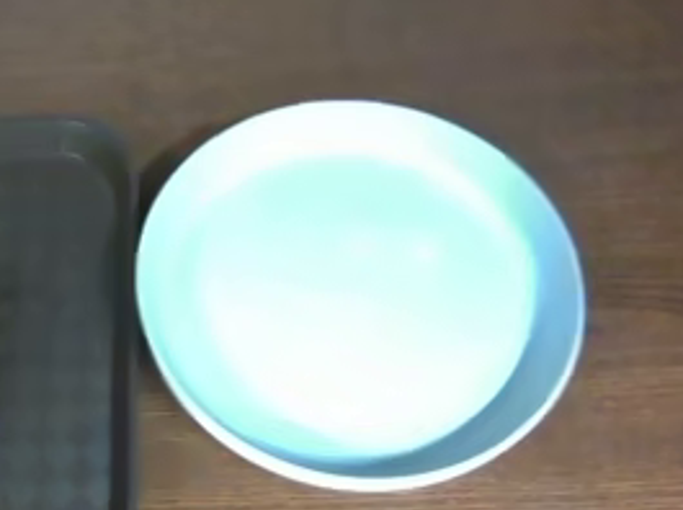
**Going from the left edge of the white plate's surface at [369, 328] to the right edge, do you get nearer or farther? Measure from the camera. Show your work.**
Normal (right, down, forward): (0.12, -0.52, -0.85)
Result: farther

